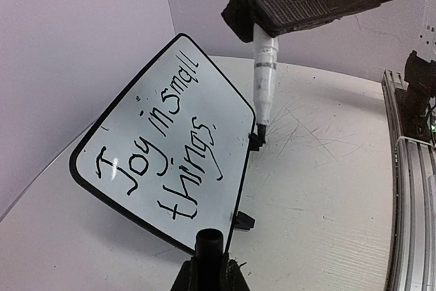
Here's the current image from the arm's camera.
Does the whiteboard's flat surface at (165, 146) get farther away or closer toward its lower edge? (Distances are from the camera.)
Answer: closer
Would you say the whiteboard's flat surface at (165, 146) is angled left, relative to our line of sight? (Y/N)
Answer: N
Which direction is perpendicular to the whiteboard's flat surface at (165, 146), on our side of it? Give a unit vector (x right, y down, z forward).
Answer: [0.74, -0.32, -0.59]
